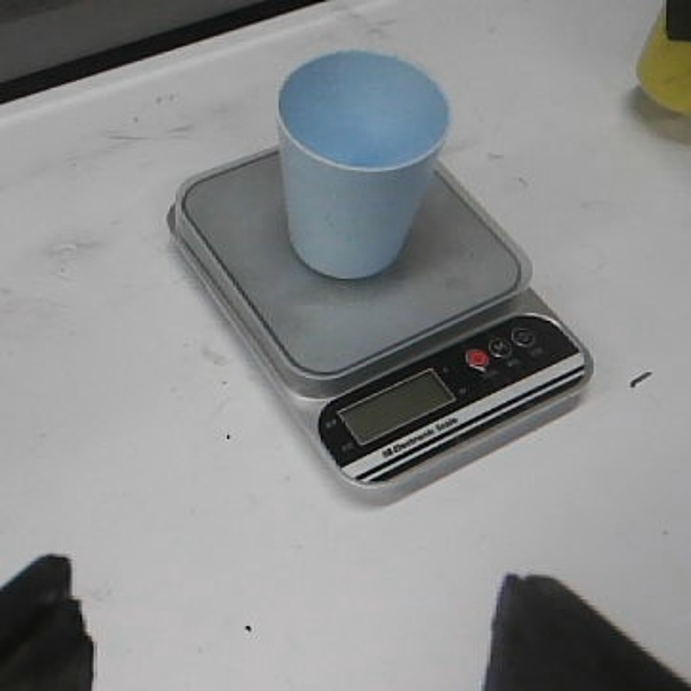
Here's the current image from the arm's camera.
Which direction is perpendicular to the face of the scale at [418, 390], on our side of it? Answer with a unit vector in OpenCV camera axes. [0.16, -0.52, -0.84]
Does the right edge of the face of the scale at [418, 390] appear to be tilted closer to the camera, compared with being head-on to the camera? no
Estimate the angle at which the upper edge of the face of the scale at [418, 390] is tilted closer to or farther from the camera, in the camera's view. 30° farther
